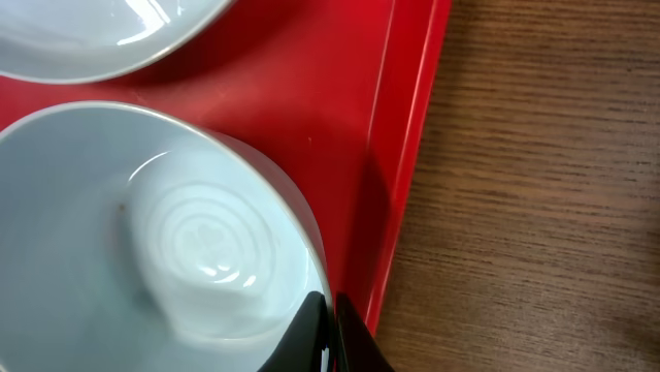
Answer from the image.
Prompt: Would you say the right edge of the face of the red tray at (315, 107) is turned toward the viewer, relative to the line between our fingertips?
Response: Yes.

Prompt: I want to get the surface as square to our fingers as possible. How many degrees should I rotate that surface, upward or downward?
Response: Turn it 10 degrees downward.

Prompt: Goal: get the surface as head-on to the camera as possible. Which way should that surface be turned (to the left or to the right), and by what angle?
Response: Turn it 12 degrees to the right.

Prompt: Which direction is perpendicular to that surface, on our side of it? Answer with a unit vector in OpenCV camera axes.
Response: (-0.17, 0.25, -0.95)

